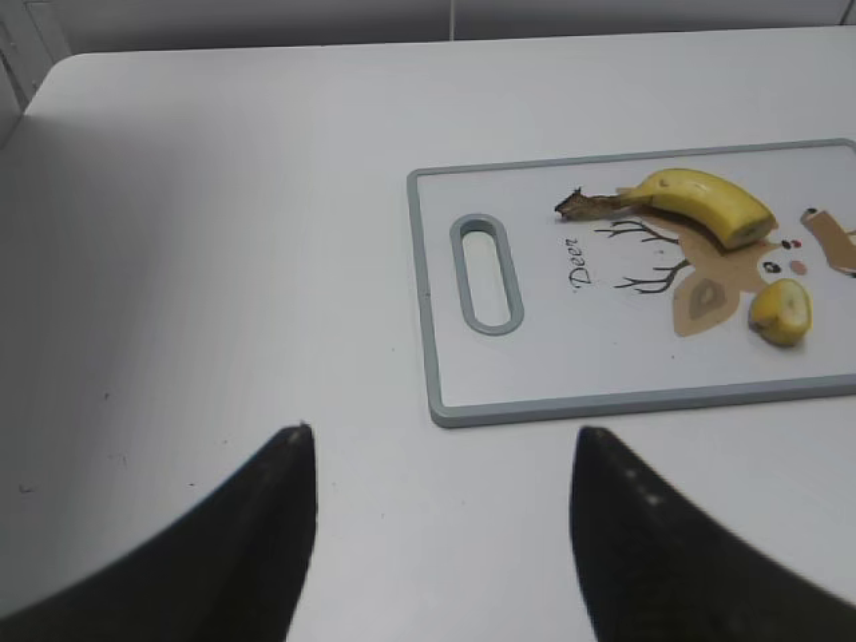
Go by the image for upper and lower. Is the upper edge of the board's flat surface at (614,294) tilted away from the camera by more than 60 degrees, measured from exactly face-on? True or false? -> False
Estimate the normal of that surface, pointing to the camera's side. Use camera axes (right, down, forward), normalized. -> (-0.02, -0.62, -0.79)
